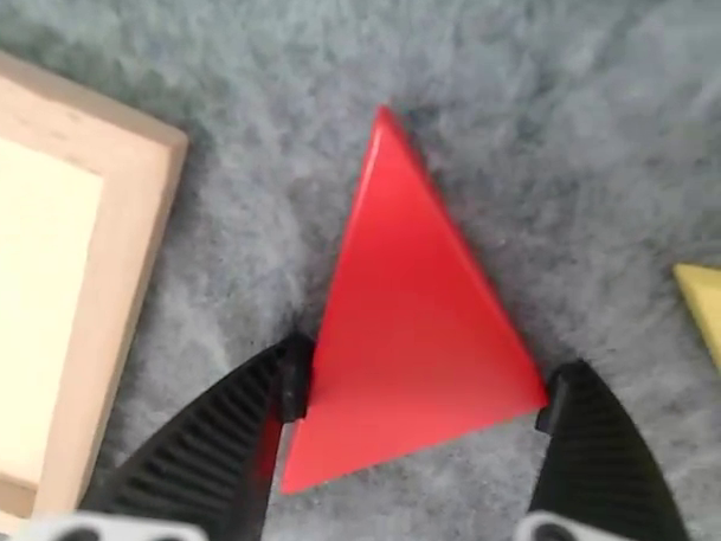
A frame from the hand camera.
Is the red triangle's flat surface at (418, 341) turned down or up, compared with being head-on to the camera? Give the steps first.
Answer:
Normal (right, down, forward): (-0.04, 0.50, -0.87)
Result: down
